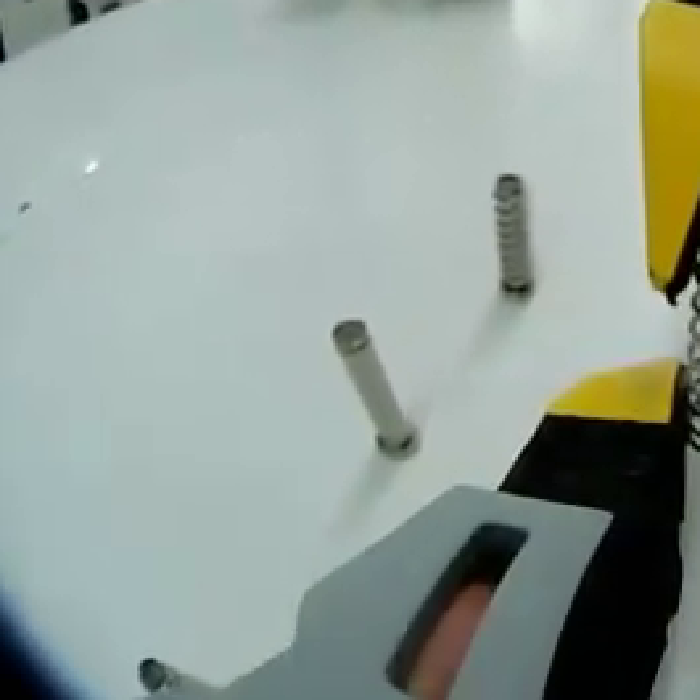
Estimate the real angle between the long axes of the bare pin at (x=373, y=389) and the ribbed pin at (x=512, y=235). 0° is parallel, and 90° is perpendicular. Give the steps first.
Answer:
Ends: upper (x=345, y=319); lower (x=407, y=456)
Axis, lower to upper (right, down, forward): [-0.25, -0.65, -0.71]
Other ends: upper (x=508, y=175); lower (x=518, y=295)
Other axis, lower to upper: [-0.26, -0.65, -0.72]
Result: 1 degree.
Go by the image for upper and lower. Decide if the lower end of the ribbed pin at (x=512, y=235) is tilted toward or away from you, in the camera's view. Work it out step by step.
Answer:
Ends: lower (x=518, y=295); upper (x=508, y=175)
Axis, upper to lower (right, down, forward): [0.26, 0.65, 0.72]
Result: Away.
